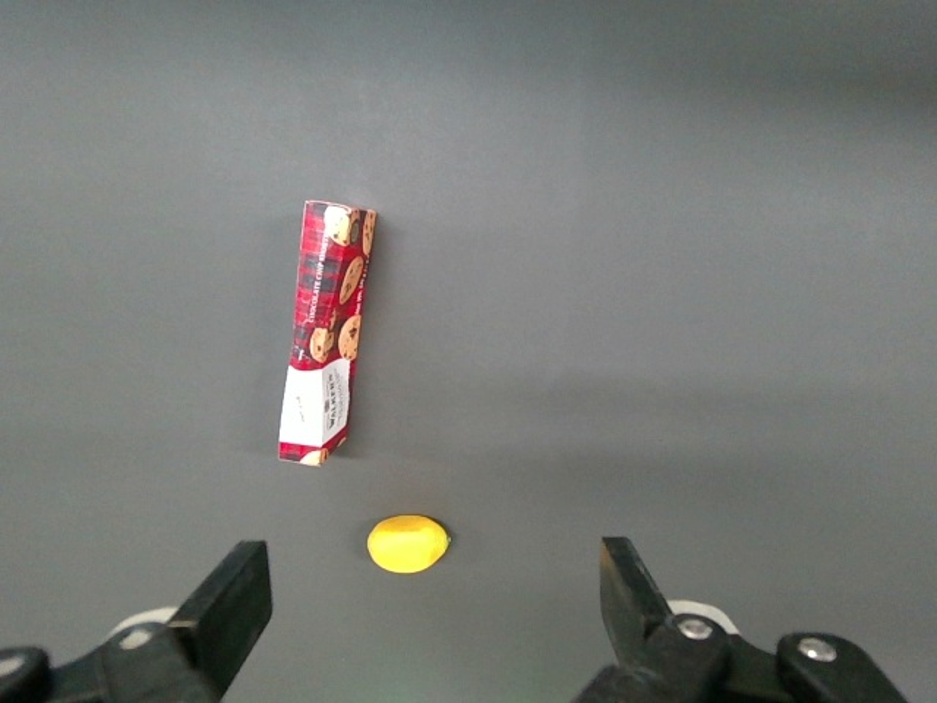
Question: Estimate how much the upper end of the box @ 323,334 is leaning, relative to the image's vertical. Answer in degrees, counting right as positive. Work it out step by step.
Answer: Ends: upper 340,204; lower 307,464
Result: 7

